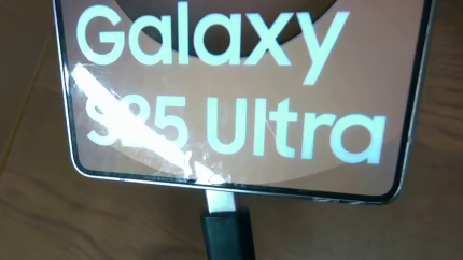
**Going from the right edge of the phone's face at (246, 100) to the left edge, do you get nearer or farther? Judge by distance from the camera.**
farther

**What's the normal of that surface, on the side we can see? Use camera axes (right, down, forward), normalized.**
x=-0.20, y=0.09, z=-0.98

